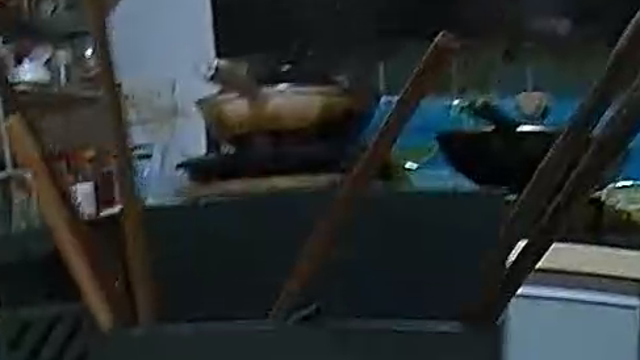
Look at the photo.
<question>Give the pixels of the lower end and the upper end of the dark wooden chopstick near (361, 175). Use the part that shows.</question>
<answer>(275, 320) and (452, 36)</answer>
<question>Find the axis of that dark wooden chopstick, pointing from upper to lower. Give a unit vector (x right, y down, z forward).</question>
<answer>x=-0.44, y=0.82, z=0.37</answer>
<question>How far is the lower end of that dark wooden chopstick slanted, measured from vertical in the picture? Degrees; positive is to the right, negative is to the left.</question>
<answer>-32</answer>
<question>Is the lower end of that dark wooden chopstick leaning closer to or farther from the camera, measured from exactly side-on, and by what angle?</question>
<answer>Farther by 21°.</answer>
